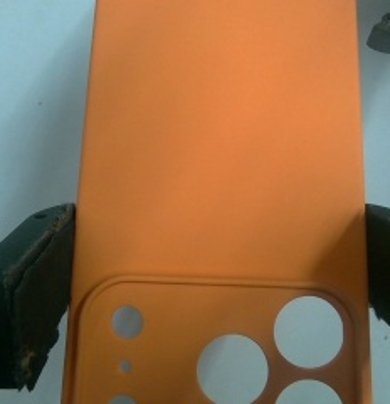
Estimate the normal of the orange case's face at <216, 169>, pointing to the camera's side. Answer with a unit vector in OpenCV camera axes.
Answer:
[0.04, -0.14, -0.99]
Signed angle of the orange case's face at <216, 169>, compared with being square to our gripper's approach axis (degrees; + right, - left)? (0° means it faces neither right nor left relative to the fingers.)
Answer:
1
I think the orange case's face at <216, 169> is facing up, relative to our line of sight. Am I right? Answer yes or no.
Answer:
Yes
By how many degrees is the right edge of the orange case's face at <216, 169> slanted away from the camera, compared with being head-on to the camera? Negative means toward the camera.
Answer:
6
